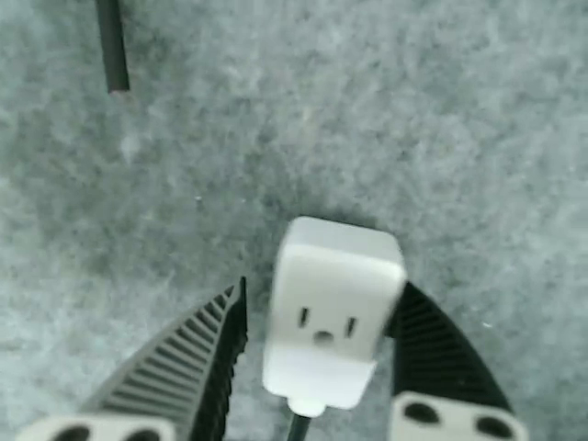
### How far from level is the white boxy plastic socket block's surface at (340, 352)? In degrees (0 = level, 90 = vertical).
8 degrees.

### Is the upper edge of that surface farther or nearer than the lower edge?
Nearer.

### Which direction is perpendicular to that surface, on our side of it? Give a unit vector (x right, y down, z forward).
(0.04, 0.45, -0.89)

